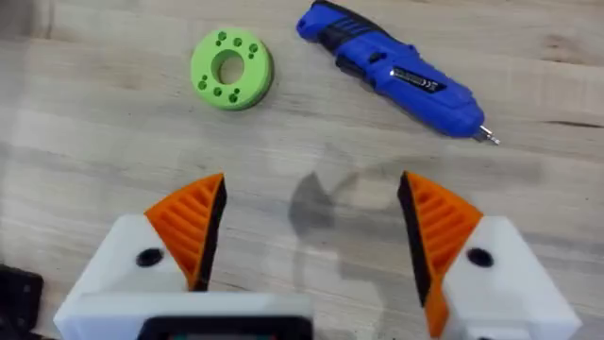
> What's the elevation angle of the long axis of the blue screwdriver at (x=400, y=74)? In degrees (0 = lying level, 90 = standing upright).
4 degrees
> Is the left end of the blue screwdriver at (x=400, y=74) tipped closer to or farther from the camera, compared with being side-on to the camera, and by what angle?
9 degrees farther from the camera
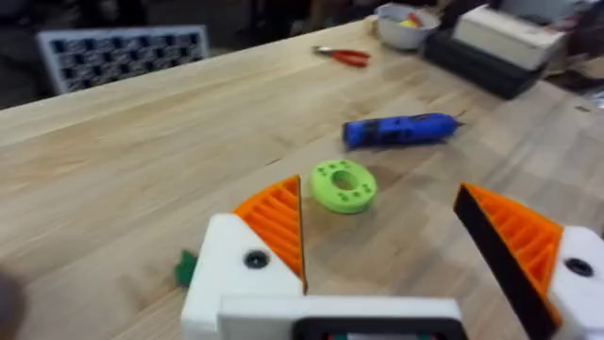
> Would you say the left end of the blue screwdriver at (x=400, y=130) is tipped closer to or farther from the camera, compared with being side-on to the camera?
Closer to the camera
